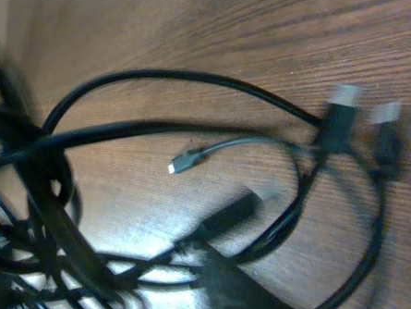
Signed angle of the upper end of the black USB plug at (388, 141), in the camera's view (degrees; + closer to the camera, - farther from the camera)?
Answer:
-5
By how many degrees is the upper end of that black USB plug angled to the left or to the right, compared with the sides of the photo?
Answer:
4° left.
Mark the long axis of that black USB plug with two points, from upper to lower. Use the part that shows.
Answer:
(385, 102) and (390, 179)
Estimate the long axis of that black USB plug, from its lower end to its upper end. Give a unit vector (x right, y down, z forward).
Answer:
[0.00, -1.00, 0.06]
